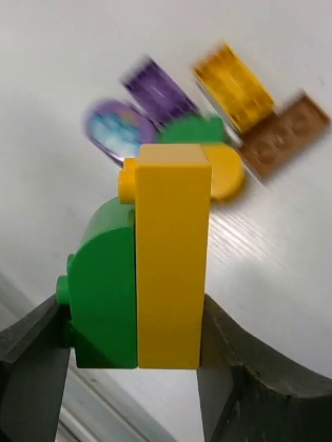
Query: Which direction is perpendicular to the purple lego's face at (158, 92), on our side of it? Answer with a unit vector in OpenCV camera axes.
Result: [-0.25, -0.21, -0.94]
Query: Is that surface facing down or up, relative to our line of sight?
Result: up
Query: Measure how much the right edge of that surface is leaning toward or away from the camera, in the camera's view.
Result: toward by 18°
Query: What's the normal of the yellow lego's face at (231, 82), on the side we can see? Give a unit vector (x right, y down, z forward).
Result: [-0.25, -0.16, -0.95]
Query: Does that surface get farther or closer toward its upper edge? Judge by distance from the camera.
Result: farther
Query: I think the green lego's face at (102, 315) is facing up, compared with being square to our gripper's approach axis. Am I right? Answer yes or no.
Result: yes
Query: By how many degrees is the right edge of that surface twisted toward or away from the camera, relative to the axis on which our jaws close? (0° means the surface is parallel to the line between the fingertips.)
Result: toward by 4°
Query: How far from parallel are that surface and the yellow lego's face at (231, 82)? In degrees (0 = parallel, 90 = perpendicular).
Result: 27°
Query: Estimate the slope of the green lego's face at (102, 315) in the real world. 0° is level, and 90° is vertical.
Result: 27°
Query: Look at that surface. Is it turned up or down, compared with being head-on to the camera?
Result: down
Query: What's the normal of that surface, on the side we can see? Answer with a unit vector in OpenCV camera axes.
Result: [-0.04, 0.25, -0.97]
